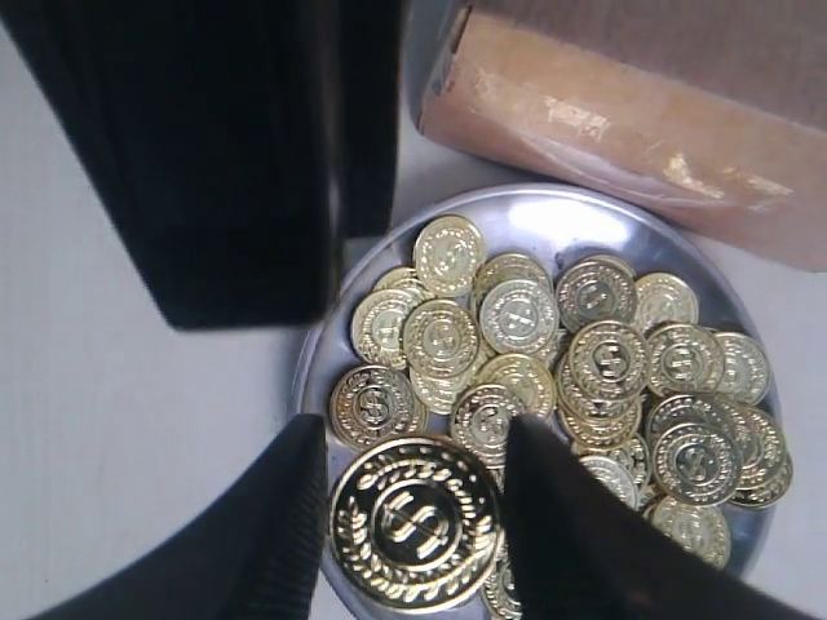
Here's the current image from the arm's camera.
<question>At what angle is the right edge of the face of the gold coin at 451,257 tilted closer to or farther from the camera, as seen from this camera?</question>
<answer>farther from the camera by 19°</answer>
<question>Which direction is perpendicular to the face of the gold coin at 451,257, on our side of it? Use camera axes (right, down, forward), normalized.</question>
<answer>[0.27, 0.04, -0.96]</answer>
